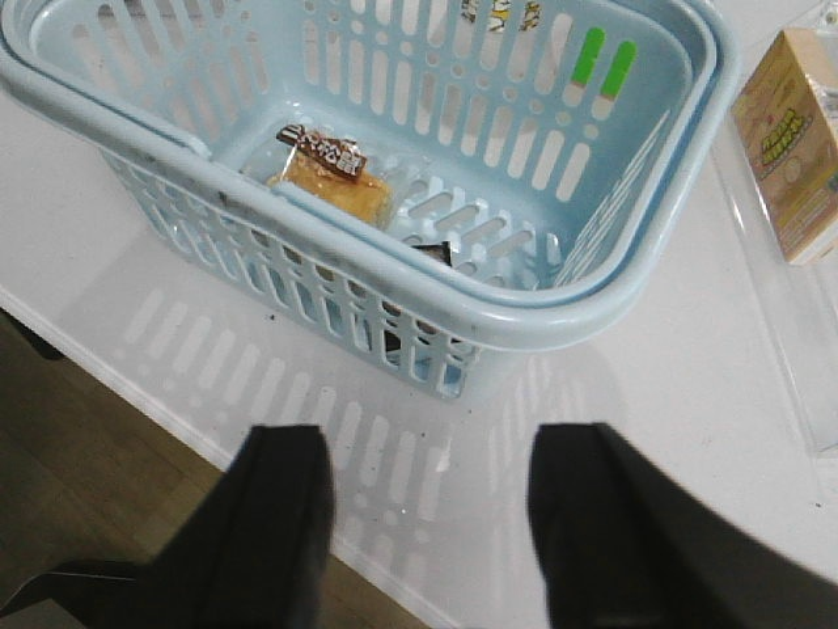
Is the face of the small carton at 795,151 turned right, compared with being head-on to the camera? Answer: nope
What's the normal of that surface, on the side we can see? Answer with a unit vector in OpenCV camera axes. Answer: x=-1.00, y=-0.01, z=-0.09
